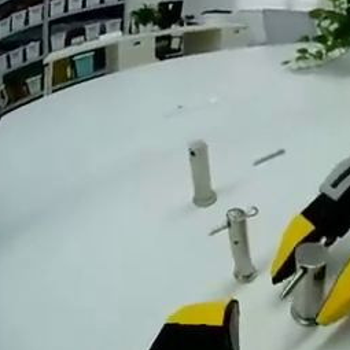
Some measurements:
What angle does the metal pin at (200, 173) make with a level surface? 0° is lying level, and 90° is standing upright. 90°
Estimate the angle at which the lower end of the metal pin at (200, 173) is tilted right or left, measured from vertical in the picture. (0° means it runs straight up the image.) 8° right
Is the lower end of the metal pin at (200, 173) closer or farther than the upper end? farther
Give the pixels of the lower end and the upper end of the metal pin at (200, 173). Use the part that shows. (206, 206) and (196, 140)
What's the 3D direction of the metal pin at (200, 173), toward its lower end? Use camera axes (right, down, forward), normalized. (0.18, 0.85, 0.50)
